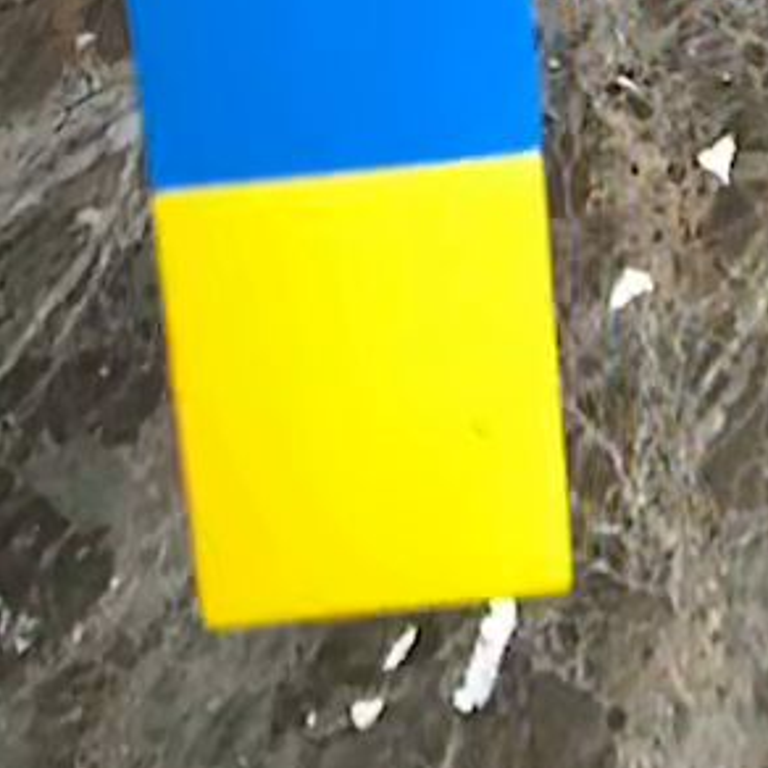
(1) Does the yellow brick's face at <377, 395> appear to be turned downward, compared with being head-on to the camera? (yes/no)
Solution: yes
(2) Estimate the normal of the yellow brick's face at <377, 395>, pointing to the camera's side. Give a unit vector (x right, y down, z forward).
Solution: x=0.02, y=0.61, z=-0.79
